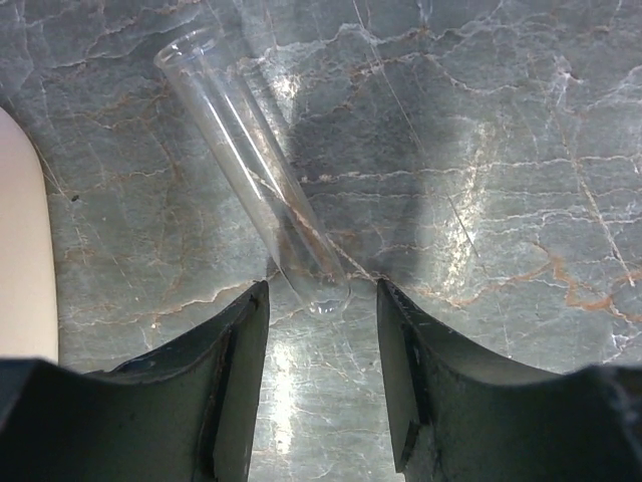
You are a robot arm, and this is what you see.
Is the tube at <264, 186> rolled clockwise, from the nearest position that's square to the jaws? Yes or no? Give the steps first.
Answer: Ends: upper <184, 35>; lower <334, 316>
Axis, lower to upper (right, down, forward): (-0.43, -0.84, -0.33)
Fingers: (0.01, -0.76, 0.65)
Result: No
